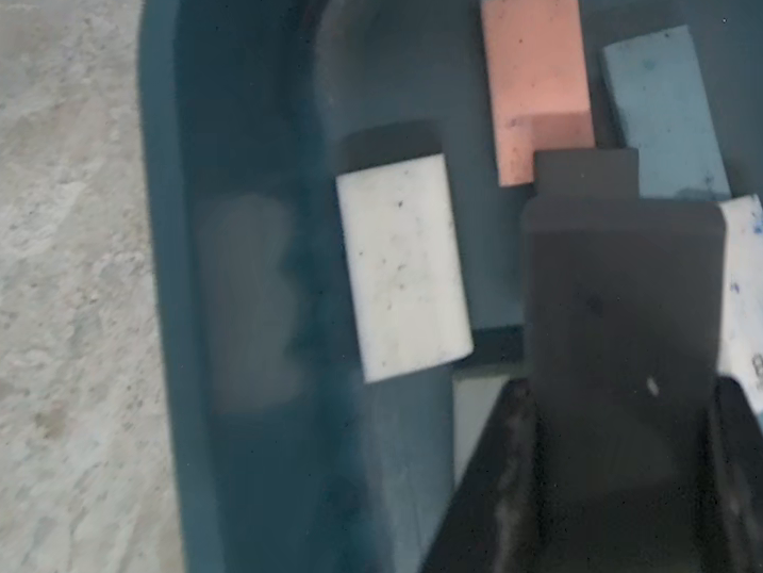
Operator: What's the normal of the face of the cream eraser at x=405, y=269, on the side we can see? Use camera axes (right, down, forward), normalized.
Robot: [-0.10, 0.22, -0.97]
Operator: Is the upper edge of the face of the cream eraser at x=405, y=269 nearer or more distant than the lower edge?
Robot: Nearer
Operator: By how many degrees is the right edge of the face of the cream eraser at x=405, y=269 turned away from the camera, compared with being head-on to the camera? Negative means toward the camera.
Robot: -4
